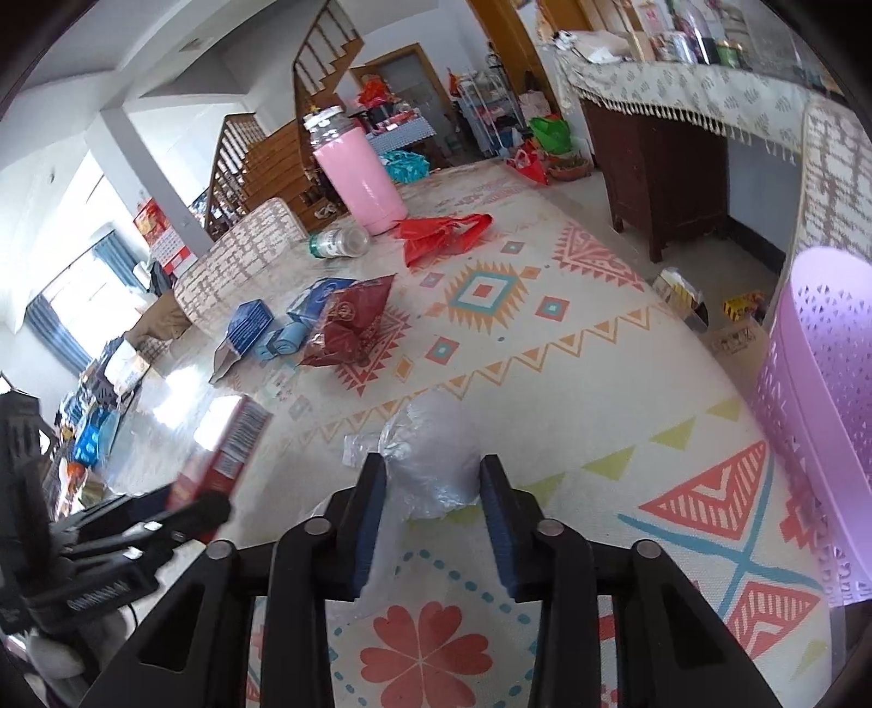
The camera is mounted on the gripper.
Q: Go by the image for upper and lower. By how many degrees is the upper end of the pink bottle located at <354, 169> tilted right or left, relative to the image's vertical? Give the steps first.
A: Ends: upper <318, 112>; lower <389, 229>
Result: 31° left
